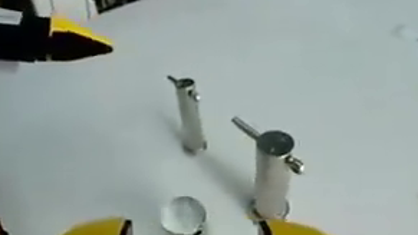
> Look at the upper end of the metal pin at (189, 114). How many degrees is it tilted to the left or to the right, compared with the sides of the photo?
left by 8 degrees
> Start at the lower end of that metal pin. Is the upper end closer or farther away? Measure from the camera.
closer
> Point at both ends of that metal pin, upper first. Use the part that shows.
(184, 74) and (195, 153)
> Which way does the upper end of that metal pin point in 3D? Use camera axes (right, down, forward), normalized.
x=-0.07, y=-0.77, z=-0.64
